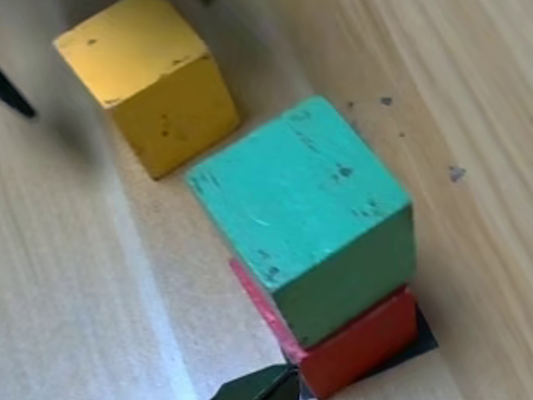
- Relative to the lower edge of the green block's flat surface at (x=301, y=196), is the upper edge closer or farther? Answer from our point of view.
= farther
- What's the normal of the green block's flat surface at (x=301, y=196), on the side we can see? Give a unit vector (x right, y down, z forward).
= [-0.23, -0.57, -0.79]
